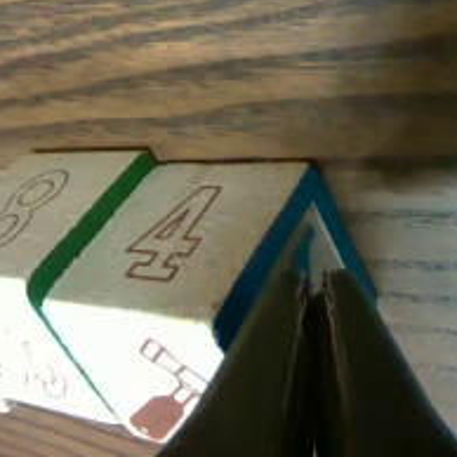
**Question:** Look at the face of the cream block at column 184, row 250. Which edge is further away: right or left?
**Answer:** left

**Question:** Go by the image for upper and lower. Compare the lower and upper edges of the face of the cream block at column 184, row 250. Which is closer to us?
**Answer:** lower

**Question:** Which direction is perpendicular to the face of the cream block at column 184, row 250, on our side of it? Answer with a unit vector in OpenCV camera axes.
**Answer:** x=-0.40, y=-0.72, z=-0.56

